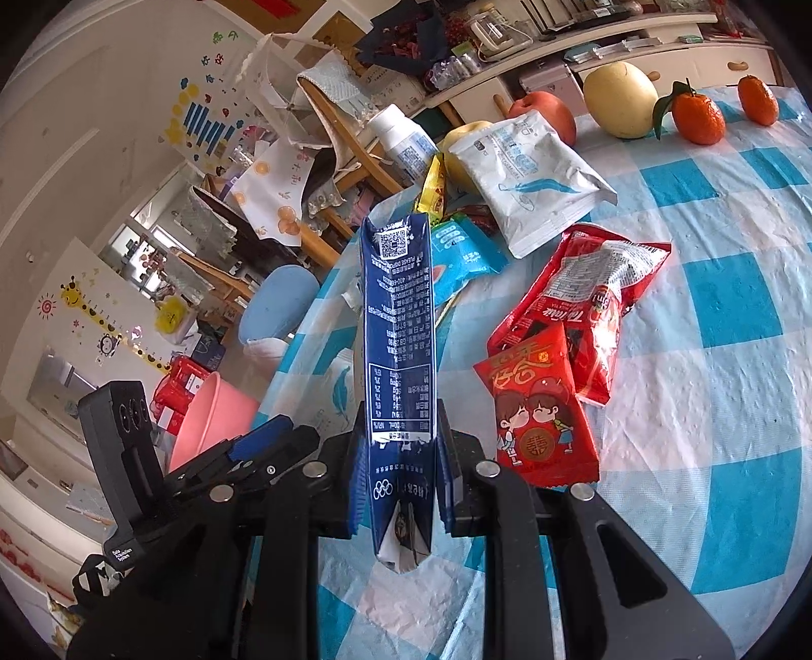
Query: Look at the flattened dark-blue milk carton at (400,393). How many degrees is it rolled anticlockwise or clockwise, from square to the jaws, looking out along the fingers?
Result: 1° anticlockwise
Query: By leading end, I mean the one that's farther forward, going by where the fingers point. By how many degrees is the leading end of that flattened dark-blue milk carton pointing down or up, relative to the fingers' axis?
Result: 66° up
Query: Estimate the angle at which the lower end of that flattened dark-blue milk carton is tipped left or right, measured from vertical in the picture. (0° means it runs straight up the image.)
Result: 1° right
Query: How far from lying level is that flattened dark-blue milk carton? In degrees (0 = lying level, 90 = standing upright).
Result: 27°
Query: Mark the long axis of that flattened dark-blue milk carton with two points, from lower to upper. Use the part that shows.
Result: (402,572) and (397,211)
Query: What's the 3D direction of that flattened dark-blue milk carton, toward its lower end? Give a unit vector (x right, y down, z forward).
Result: x=0.02, y=0.99, z=-0.16
